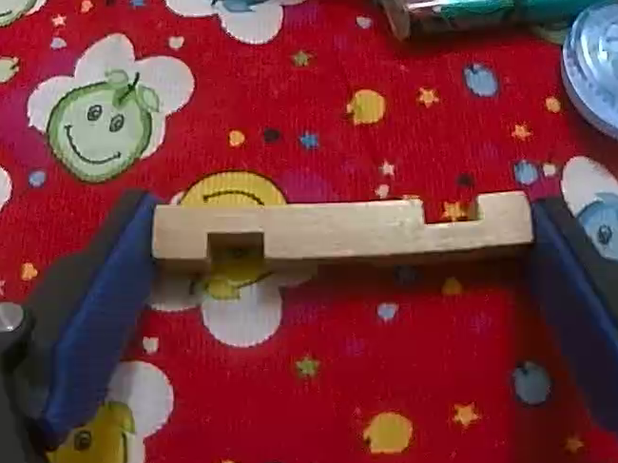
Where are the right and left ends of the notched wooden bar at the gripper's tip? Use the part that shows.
(532,229) and (151,227)
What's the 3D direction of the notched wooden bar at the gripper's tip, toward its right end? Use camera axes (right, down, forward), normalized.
(1.00, 0.01, -0.07)
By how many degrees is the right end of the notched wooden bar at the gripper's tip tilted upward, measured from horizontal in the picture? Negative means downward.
0
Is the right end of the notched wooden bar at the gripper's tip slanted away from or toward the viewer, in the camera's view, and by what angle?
1 degree toward.
